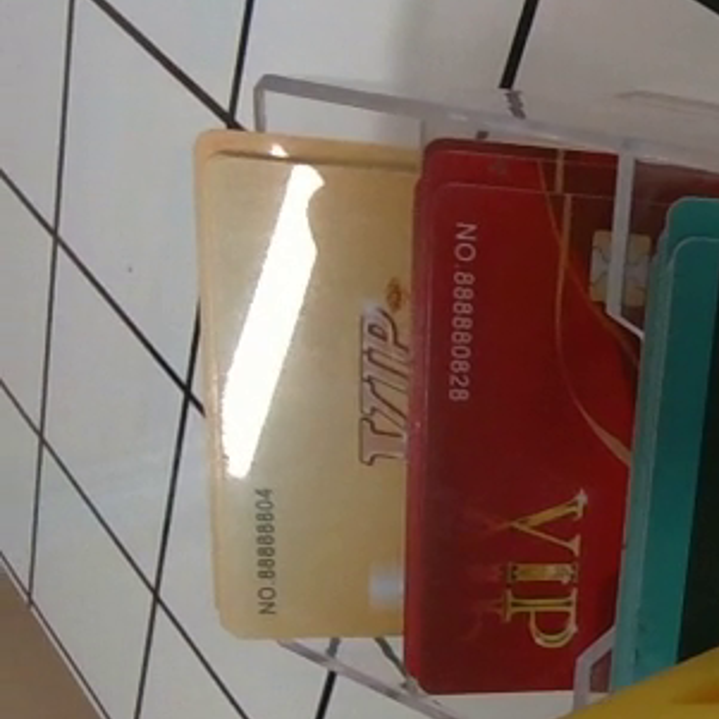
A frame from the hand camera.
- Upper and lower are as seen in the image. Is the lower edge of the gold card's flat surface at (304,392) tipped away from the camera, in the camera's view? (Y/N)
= Y
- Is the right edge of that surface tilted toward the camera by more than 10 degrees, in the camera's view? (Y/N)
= Y
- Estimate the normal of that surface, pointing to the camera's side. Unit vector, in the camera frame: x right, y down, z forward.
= [-0.39, 0.28, -0.88]
